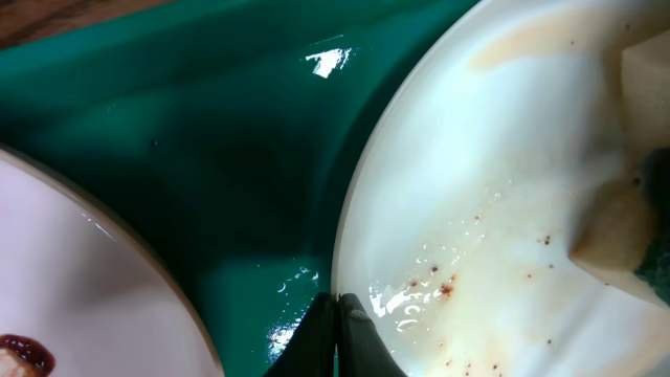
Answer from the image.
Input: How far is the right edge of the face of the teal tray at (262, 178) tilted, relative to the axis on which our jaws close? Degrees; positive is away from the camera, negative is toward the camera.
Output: 7
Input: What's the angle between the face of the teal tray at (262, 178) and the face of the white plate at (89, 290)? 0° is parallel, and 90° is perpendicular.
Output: 3°
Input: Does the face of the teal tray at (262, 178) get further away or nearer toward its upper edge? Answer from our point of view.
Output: nearer
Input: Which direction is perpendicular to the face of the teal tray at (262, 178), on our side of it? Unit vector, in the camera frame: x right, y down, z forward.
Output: [0.12, 0.24, -0.96]
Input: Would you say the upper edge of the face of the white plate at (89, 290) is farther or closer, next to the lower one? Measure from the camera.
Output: closer
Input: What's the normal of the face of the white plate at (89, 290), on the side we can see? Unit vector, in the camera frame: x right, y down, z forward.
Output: [0.17, 0.25, -0.95]
